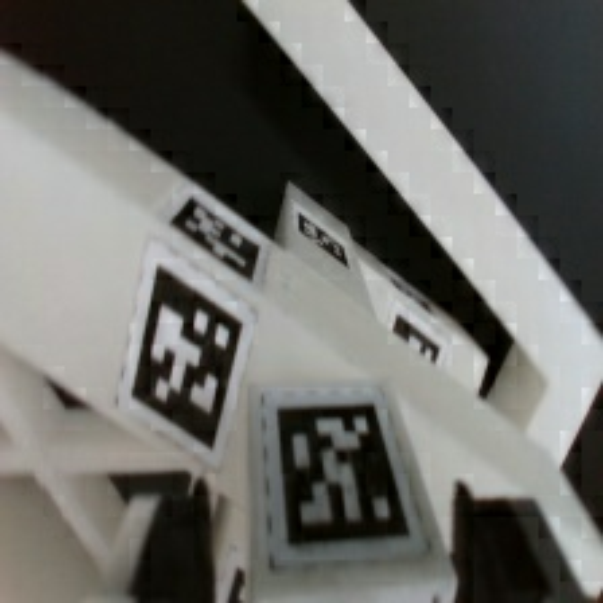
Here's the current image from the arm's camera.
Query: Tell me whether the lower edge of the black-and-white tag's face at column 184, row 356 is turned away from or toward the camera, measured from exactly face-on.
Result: away
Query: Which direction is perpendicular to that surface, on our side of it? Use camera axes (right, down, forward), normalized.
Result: x=0.01, y=0.31, z=-0.95
